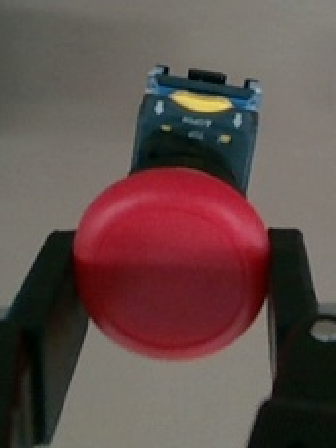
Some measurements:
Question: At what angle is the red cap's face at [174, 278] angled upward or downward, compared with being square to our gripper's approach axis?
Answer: 1° downward.

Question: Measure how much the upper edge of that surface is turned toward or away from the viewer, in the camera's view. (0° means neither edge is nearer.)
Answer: 27° toward the viewer.

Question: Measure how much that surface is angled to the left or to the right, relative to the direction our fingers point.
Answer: 0°.

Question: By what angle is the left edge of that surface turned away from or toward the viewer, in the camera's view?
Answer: 4° away from the viewer.

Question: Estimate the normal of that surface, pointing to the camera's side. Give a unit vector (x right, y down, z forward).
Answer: x=-0.07, y=0.40, z=-0.91

